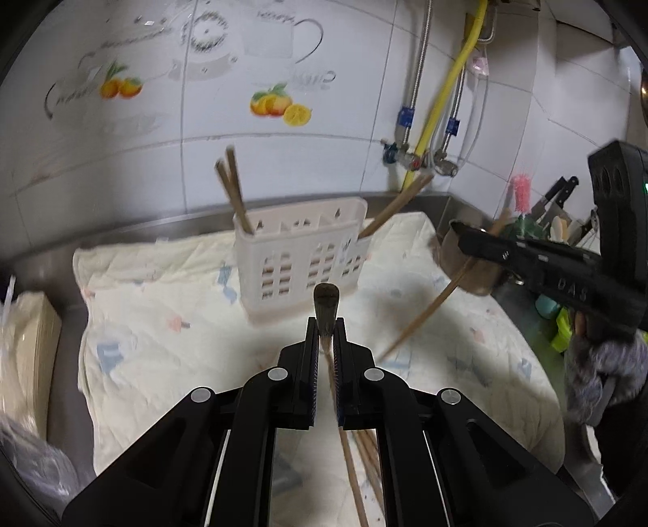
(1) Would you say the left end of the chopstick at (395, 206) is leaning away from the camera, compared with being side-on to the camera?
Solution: yes
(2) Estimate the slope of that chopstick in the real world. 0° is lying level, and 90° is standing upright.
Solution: 62 degrees
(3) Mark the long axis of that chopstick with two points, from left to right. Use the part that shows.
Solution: (359, 239) and (430, 173)
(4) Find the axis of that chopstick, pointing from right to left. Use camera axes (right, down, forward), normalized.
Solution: [-0.55, 0.52, 0.65]
